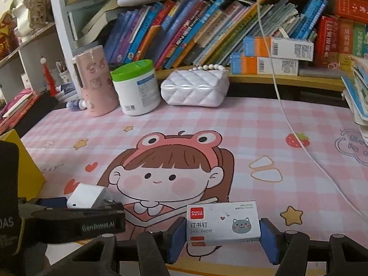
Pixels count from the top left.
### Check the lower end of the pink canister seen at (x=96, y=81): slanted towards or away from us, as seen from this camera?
away

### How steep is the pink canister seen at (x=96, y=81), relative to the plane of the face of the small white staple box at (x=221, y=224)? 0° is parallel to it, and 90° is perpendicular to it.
78°

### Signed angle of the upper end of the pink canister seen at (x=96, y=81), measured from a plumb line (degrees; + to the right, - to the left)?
0

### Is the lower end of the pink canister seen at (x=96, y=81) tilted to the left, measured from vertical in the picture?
no

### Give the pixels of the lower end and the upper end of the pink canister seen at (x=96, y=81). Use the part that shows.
(x=107, y=113) and (x=86, y=50)

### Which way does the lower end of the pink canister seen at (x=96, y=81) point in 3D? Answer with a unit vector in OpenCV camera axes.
[0.20, 0.82, 0.54]

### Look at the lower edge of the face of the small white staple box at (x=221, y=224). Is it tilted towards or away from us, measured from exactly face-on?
towards

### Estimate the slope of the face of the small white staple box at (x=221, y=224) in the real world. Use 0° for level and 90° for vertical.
11°

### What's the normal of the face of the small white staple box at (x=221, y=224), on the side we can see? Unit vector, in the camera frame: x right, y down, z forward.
[-0.14, -0.69, -0.71]

